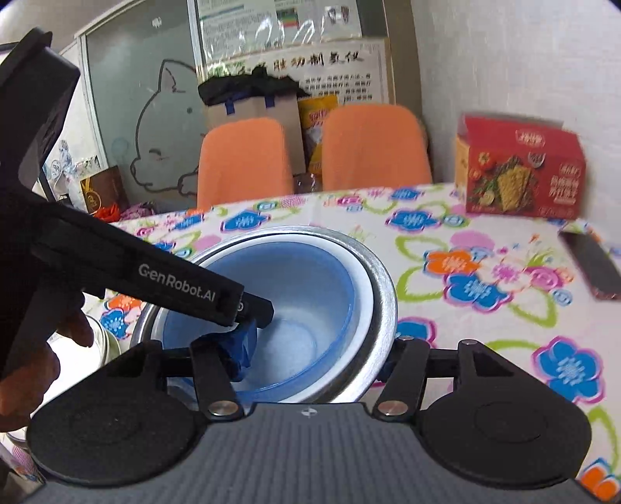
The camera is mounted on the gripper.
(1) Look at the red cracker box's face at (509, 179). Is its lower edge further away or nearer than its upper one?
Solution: further away
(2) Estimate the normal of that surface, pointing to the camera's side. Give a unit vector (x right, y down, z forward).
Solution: (-0.30, 0.50, -0.81)
